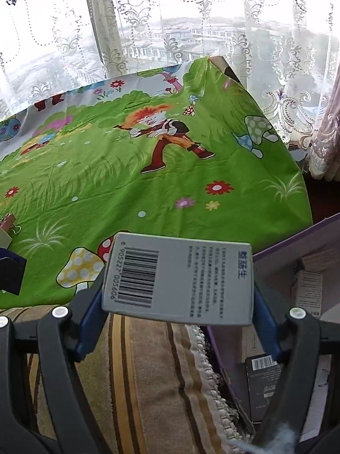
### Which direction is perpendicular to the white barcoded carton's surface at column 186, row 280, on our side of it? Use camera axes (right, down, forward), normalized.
[-0.04, -0.43, -0.90]

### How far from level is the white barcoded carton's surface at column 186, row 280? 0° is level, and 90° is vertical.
12°.

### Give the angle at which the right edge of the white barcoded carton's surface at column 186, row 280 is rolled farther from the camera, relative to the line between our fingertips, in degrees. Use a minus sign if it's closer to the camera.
0

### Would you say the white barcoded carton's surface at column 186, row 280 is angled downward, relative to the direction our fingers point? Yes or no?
No.

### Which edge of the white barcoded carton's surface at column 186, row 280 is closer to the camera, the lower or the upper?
Lower.

